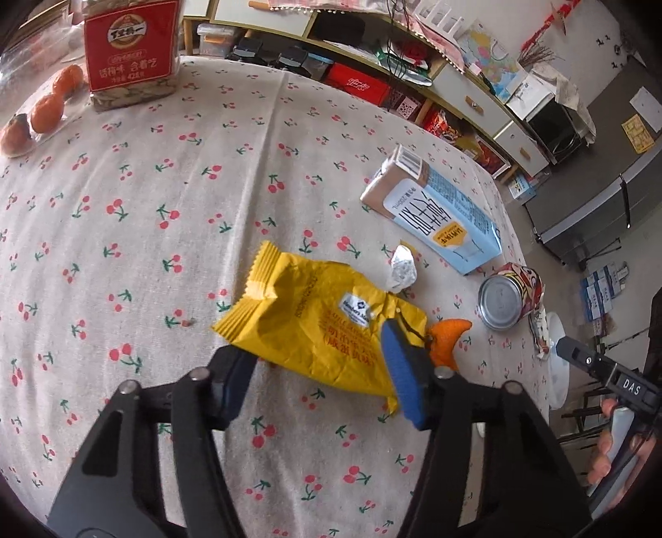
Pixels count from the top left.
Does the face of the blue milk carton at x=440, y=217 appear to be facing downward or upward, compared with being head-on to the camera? Downward
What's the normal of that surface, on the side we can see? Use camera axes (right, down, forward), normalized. [-0.35, 0.76, -0.55]
